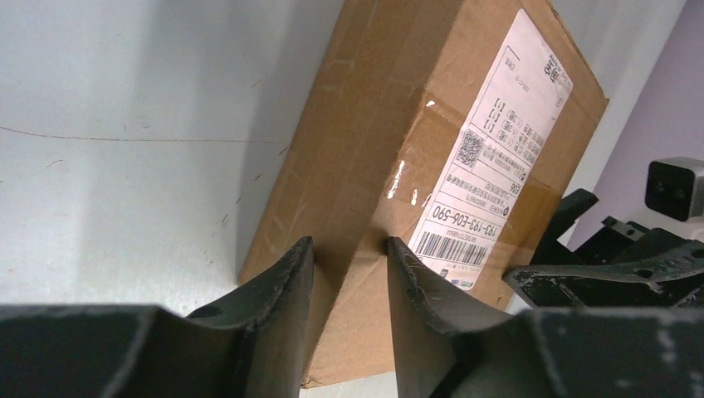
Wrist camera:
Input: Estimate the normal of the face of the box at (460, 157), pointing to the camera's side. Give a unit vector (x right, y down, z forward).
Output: [0.59, 0.34, -0.73]
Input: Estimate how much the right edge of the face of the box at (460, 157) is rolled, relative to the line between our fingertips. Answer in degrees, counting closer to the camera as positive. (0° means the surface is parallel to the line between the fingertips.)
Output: -37
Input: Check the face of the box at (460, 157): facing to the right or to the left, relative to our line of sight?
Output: right
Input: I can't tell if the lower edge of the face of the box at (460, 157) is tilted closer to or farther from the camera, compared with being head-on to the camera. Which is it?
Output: farther
